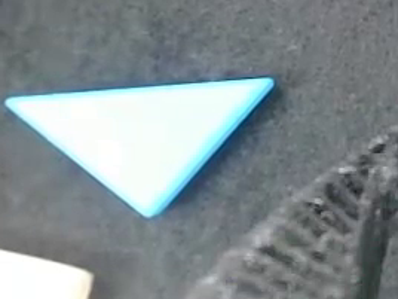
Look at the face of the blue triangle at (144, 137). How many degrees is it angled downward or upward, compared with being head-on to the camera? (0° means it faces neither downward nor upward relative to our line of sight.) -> 0°
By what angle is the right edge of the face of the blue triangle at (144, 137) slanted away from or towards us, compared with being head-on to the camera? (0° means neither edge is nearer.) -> 16° towards
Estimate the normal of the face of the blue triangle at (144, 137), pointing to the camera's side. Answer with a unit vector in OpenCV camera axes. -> [-0.22, 0.01, -0.98]
